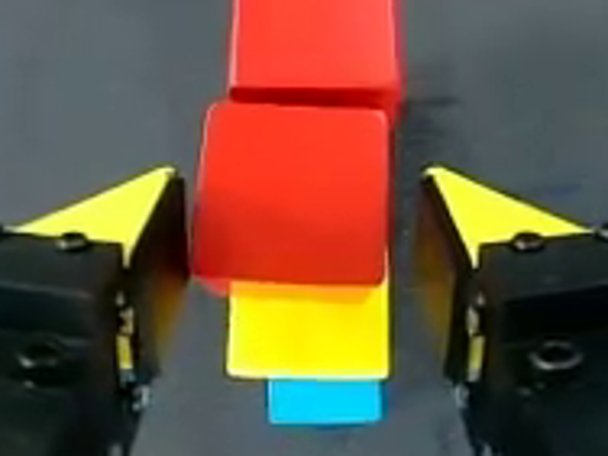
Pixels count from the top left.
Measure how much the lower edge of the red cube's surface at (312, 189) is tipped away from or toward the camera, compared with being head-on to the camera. 10 deg toward
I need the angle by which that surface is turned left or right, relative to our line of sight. 2 deg left
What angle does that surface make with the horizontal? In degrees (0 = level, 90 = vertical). 5 deg
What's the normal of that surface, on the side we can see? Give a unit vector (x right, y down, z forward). [-0.05, -0.12, -0.99]
